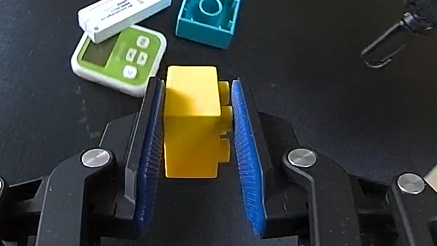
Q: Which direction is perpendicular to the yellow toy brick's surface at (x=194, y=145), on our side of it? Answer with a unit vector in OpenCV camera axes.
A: (0.04, 0.70, -0.71)
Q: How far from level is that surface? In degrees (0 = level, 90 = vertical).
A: 61 degrees
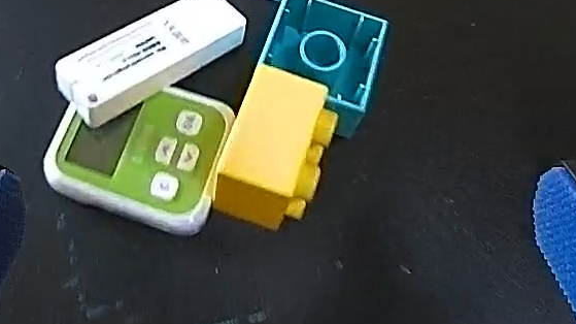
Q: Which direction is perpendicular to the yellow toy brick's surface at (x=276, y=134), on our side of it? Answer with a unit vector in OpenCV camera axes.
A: (0.14, -0.33, -0.93)
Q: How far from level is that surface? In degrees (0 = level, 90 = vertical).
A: 2 degrees
